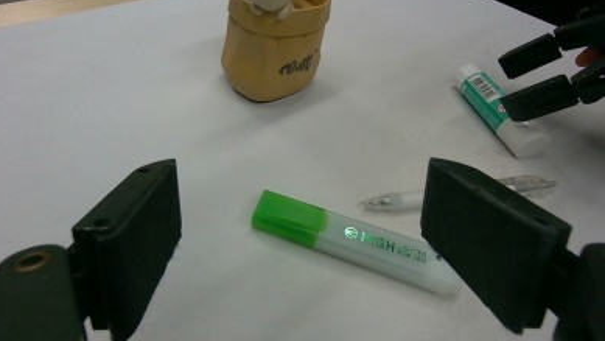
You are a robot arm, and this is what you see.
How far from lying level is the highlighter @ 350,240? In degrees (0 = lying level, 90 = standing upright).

1 degree

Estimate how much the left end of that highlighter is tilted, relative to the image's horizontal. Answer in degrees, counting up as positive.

19

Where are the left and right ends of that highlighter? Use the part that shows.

255,207 and 463,279

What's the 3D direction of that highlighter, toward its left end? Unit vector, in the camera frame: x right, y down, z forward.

(-0.95, -0.31, 0.07)

